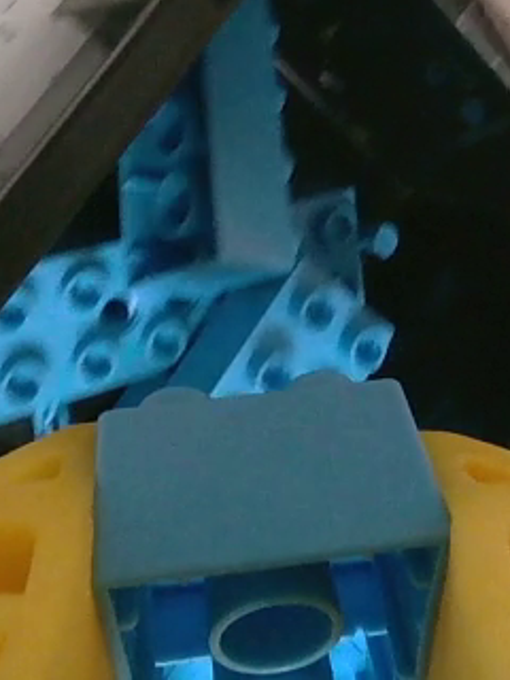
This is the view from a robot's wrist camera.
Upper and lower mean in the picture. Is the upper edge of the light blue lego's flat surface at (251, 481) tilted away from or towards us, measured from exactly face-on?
away from us

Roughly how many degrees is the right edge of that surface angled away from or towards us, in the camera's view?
towards us by 5 deg

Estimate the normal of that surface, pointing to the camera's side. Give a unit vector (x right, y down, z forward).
[-0.06, -0.73, -0.68]

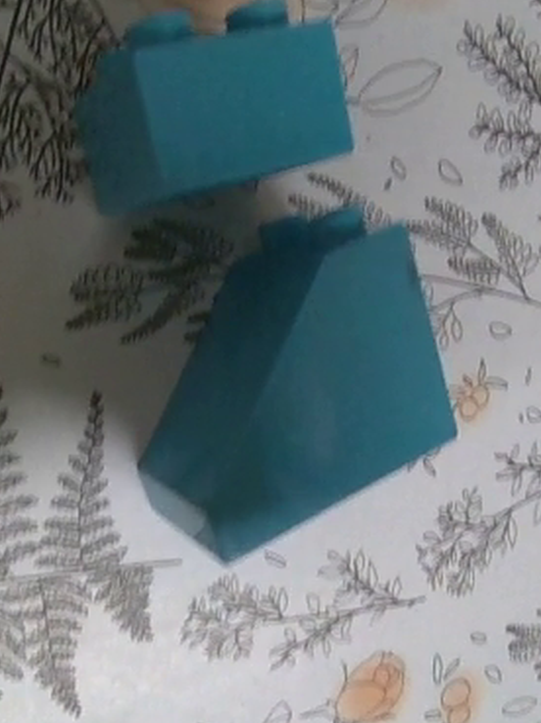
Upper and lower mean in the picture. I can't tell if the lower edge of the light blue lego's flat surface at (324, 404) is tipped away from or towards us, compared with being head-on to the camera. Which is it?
away from us

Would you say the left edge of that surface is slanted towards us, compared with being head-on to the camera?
yes

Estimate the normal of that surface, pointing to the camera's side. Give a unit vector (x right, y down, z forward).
[0.46, 0.08, -0.88]

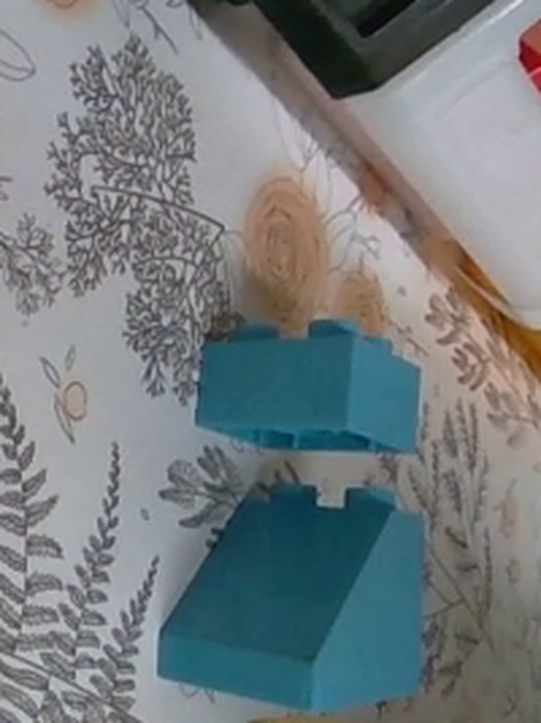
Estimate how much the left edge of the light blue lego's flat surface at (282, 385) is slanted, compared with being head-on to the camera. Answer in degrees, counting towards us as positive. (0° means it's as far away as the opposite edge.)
-28

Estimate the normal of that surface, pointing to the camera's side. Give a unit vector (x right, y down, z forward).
[-0.48, -0.18, -0.86]

